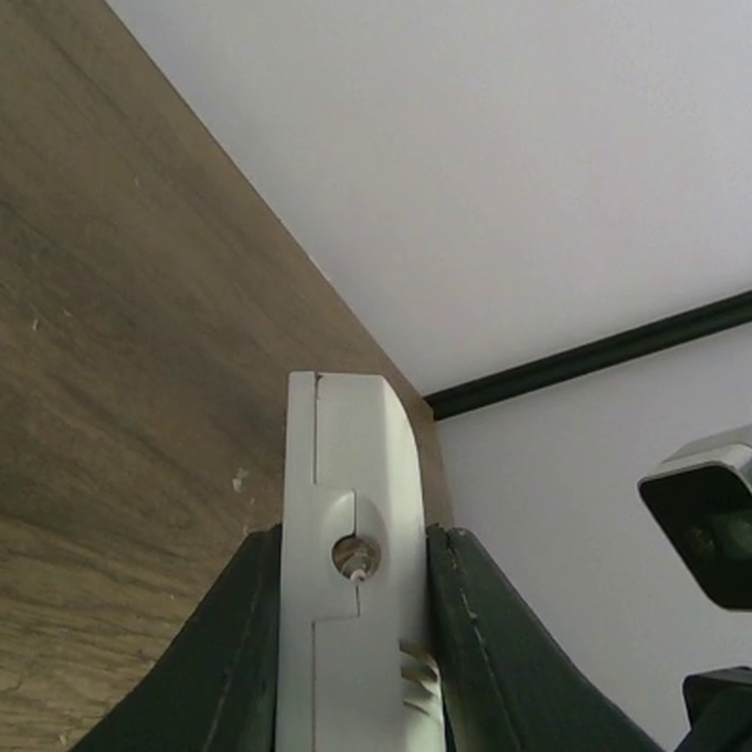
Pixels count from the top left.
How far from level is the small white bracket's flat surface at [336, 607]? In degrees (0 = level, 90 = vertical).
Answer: 67°.
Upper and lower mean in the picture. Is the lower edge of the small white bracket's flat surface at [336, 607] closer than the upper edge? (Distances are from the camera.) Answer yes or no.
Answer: Yes.
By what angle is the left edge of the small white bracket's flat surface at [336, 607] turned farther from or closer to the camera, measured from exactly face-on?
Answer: 2° farther.
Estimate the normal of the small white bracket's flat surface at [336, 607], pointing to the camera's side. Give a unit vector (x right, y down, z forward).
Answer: x=0.01, y=-0.45, z=-0.89
